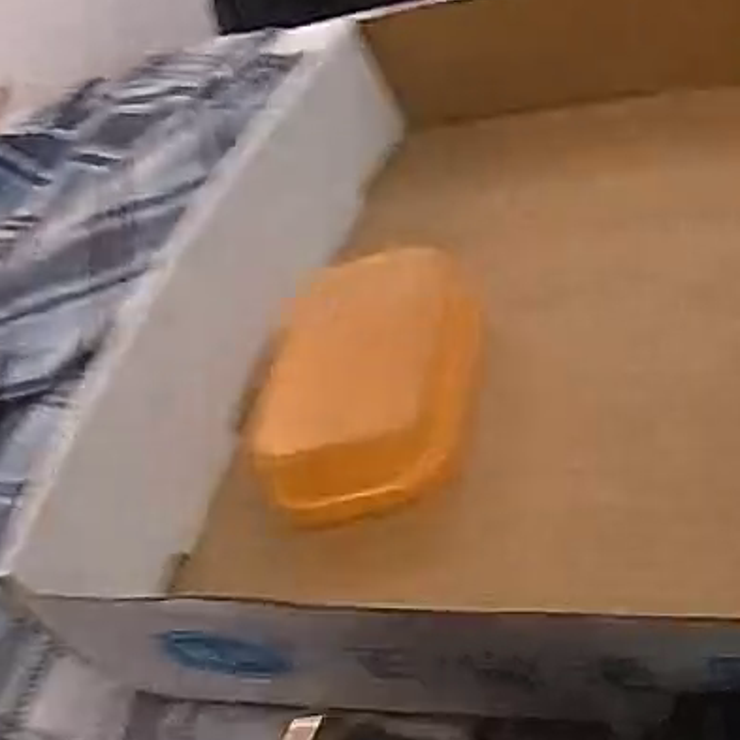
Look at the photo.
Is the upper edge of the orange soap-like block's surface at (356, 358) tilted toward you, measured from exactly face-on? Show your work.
Normal (right, down, forward): x=-0.41, y=-0.66, z=-0.63
Result: No
